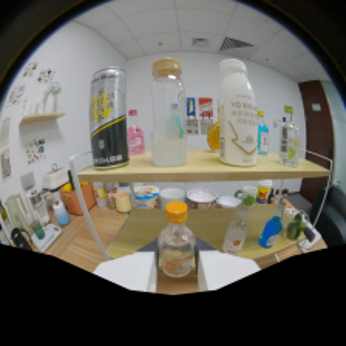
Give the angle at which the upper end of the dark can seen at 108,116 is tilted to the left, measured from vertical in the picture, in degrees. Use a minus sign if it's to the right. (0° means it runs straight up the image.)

3

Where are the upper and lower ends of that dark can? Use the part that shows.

109,67 and 114,167

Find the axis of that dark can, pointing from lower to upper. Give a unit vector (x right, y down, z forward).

x=-0.07, y=-0.96, z=-0.29

